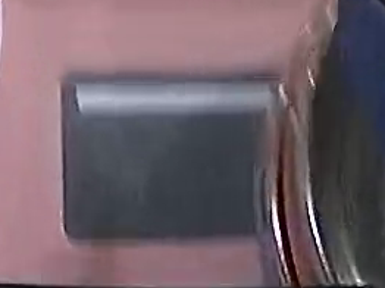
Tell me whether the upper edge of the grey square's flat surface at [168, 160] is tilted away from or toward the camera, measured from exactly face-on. Away.
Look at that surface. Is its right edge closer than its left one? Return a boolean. False
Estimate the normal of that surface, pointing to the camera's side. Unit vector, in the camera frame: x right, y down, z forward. [0.16, -0.20, -0.97]
